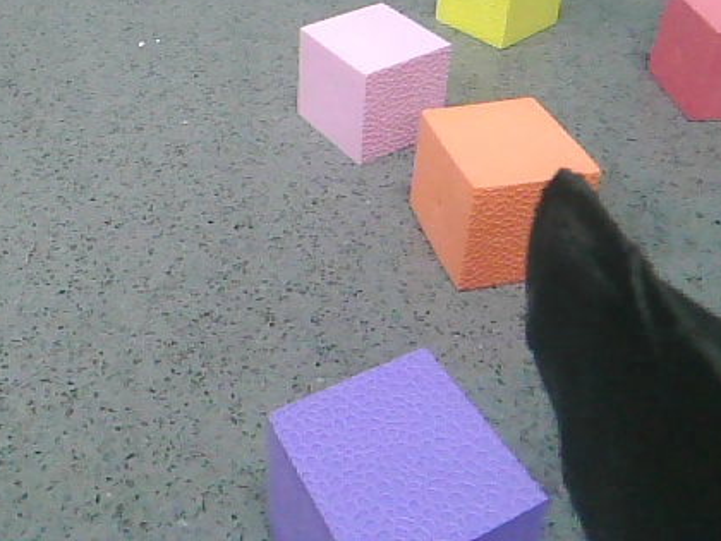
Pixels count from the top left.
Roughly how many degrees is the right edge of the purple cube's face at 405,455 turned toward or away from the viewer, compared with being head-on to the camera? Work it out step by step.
Normal (right, down, forward): x=0.06, y=-0.72, z=-0.70
Result: 7° away.
